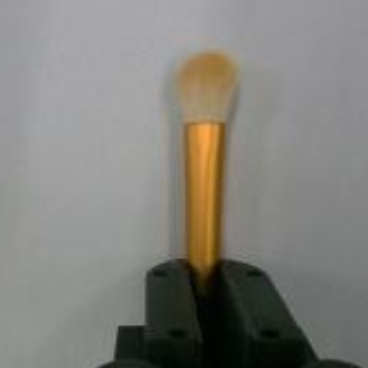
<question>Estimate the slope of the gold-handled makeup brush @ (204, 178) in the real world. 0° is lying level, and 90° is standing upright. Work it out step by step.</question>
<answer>Ends: upper (207, 52); lower (201, 295)
Axis, lower to upper (right, down, forward): [0.01, -1.00, -0.01]
Up: [0.03, -0.04, -1.00]
Result: 3°</answer>
